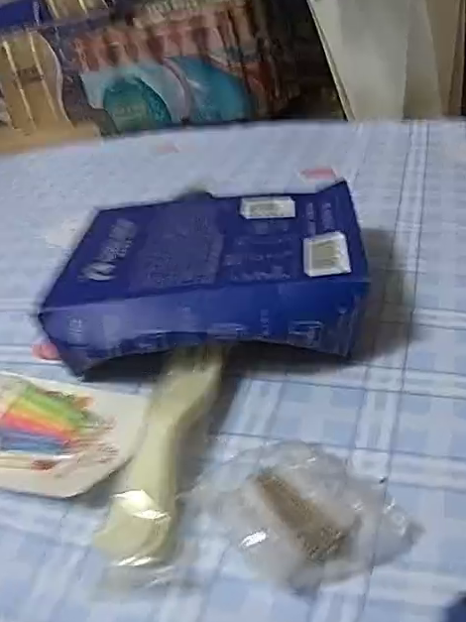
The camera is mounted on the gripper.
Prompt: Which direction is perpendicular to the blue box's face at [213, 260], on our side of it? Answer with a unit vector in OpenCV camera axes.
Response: x=-0.14, y=-0.84, z=-0.52

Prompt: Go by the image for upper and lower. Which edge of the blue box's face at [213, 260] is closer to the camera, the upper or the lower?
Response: Lower

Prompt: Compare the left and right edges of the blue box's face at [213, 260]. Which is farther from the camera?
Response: Left

